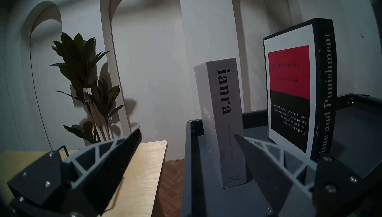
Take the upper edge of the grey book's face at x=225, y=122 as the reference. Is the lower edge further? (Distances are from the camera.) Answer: Yes
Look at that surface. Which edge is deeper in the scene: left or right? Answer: Right
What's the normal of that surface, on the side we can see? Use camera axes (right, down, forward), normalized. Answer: x=0.12, y=0.24, z=-0.96
